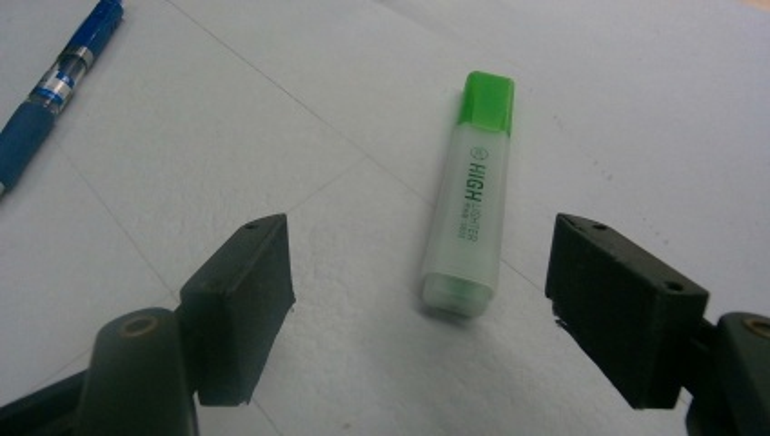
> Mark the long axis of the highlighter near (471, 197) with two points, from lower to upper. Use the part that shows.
(450, 317) and (492, 72)
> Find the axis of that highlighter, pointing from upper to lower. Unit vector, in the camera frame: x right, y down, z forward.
(-0.25, 0.79, -0.56)
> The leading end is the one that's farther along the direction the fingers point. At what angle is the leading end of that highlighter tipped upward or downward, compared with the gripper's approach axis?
up by 37 degrees
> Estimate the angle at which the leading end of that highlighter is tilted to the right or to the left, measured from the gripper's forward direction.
right by 18 degrees
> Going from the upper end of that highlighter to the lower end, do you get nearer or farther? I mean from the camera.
nearer
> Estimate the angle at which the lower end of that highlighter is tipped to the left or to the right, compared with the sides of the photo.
left by 10 degrees
